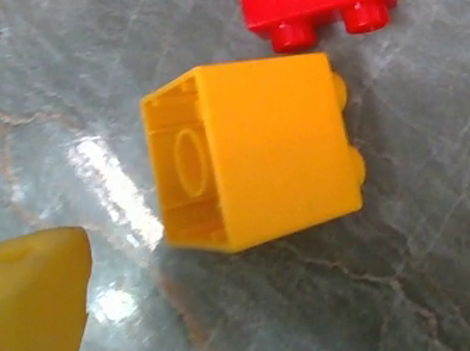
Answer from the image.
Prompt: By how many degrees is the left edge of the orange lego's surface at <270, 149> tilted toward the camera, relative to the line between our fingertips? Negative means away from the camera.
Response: 32

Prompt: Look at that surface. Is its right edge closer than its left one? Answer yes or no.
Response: no

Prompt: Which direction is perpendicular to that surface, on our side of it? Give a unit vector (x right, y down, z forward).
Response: [0.45, -0.06, -0.89]

